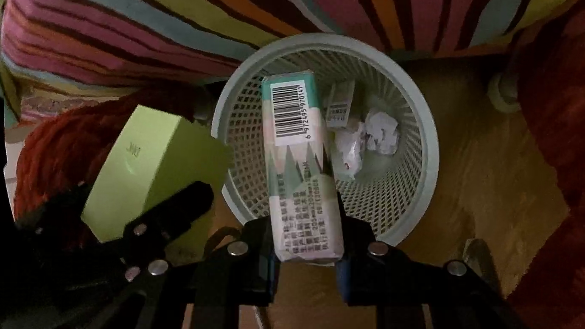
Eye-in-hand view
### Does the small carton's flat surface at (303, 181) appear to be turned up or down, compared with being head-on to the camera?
up

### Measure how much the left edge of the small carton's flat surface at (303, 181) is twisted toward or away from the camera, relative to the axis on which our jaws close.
0°

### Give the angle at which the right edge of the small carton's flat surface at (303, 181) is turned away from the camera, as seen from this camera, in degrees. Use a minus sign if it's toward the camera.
-1

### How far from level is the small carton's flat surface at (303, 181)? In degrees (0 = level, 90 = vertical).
37°

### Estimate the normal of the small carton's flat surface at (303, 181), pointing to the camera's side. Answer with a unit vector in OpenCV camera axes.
(-0.05, -0.36, -0.93)

